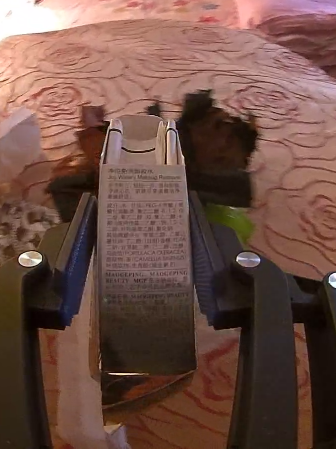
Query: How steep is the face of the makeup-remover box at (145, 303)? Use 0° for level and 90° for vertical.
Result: 14 degrees
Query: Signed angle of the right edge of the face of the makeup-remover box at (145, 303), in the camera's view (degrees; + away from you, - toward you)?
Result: 1
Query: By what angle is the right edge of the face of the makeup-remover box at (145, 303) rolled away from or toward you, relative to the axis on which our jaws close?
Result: 0 degrees
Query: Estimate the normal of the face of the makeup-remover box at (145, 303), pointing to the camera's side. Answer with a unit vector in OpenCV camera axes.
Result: (0.09, -0.27, -0.96)
